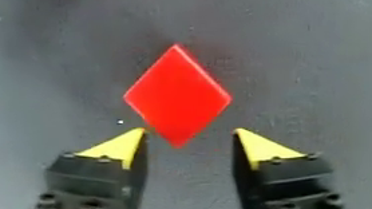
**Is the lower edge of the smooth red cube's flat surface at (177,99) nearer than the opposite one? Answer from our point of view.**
No.

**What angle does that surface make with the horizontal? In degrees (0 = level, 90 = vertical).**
3°.

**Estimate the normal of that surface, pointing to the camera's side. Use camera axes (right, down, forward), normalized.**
x=-0.05, y=0.27, z=-0.96

